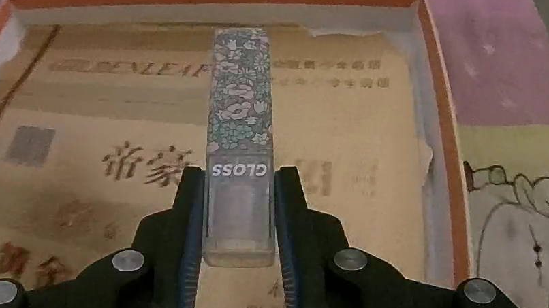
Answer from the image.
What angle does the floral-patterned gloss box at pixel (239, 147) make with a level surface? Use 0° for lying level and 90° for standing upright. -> 8 deg
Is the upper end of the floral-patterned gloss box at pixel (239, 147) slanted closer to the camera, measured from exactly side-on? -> Nope
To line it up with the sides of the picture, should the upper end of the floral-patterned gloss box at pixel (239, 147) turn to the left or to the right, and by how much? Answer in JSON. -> {"turn": "left", "degrees": 1}
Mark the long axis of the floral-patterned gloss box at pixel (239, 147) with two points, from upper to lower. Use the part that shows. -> (241, 27) and (238, 266)
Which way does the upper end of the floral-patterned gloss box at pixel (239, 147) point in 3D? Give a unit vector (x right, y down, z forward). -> (-0.03, -0.93, 0.37)
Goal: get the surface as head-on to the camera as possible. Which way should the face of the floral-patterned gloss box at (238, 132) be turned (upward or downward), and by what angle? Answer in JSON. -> {"turn": "down", "degrees": 25}
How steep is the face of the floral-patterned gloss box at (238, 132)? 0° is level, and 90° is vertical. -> 9 deg
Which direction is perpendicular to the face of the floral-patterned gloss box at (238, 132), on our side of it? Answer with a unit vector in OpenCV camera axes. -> (0.01, -0.37, -0.93)
